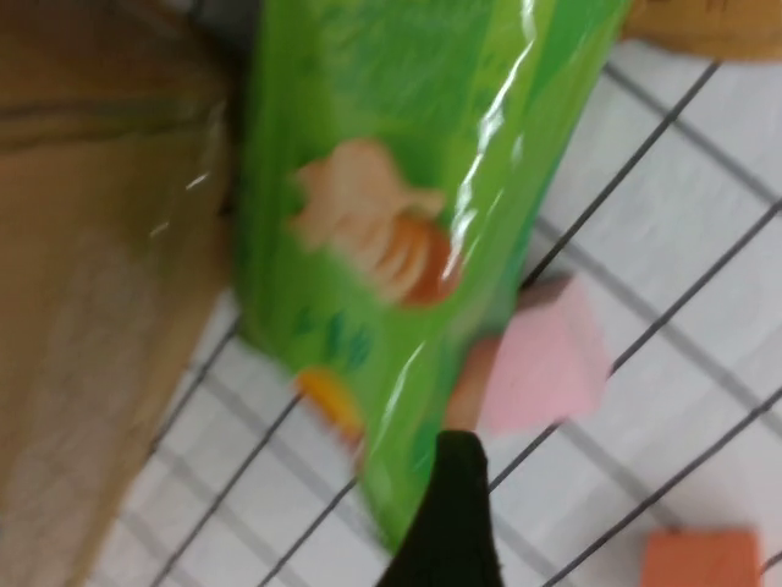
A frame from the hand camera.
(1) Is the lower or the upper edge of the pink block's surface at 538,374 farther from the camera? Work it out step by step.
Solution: Normal (right, down, forward): [-0.40, 0.26, -0.88]
Result: lower
